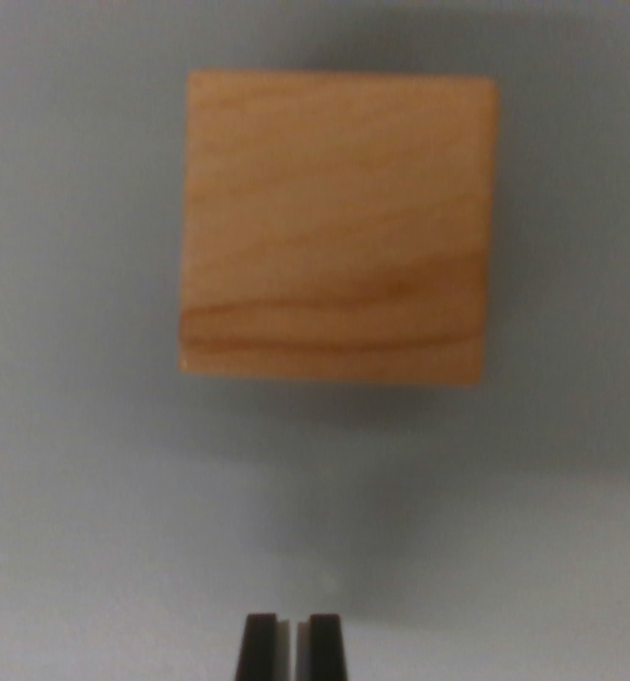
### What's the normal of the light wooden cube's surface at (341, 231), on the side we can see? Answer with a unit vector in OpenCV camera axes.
[-0.01, 0.08, -1.00]

